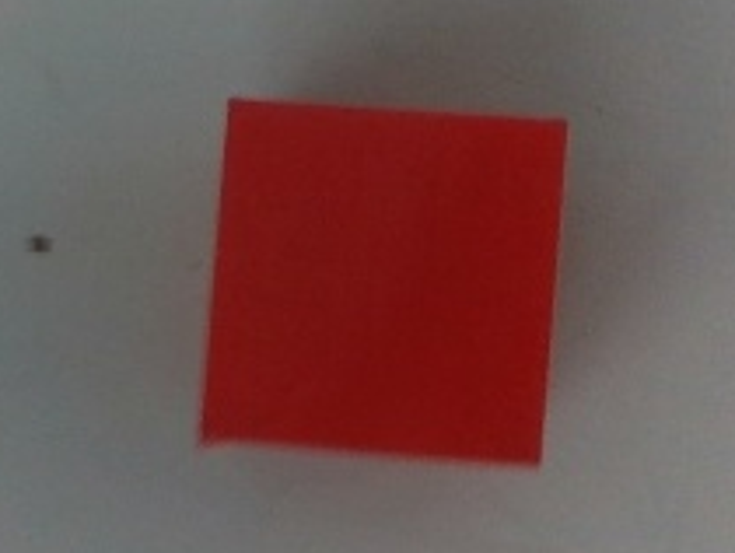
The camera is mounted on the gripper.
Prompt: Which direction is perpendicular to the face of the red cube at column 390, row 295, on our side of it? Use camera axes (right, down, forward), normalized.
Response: (0.00, -0.02, -1.00)

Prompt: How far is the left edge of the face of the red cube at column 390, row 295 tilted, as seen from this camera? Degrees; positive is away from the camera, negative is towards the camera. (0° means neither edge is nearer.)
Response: -1

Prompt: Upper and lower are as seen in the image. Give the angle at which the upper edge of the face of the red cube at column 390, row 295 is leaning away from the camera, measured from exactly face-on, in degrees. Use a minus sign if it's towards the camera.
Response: 1

